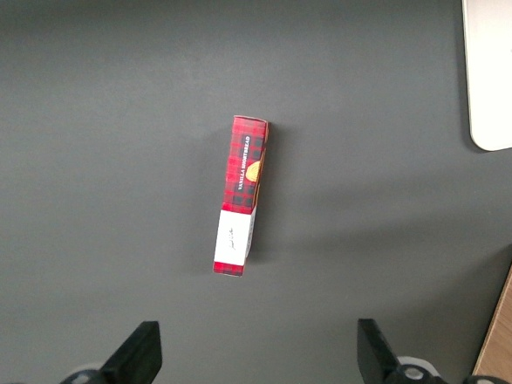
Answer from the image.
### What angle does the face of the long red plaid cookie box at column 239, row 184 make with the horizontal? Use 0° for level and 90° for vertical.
5°

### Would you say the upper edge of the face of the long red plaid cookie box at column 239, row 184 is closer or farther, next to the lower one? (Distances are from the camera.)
closer

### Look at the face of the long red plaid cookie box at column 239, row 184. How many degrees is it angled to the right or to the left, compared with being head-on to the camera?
left by 3°

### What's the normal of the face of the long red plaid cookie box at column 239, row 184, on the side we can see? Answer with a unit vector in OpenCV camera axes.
[-0.01, 0.17, -0.99]

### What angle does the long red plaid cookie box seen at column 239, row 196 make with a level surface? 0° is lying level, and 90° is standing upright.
0°

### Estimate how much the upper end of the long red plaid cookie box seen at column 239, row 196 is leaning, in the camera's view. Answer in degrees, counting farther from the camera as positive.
-11

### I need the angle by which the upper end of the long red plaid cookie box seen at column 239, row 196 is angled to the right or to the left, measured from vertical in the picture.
right by 9°

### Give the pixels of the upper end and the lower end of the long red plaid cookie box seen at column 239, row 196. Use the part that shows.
column 251, row 117 and column 227, row 274

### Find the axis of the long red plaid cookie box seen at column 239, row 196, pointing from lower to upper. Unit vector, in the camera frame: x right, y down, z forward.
[0.16, -0.97, -0.17]

